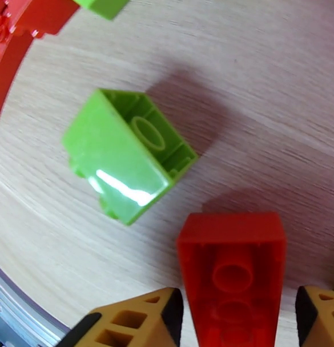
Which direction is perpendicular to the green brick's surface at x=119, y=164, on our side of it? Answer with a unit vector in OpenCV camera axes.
(-0.30, 0.24, -0.92)

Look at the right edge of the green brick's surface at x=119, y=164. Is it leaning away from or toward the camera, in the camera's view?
Toward the camera

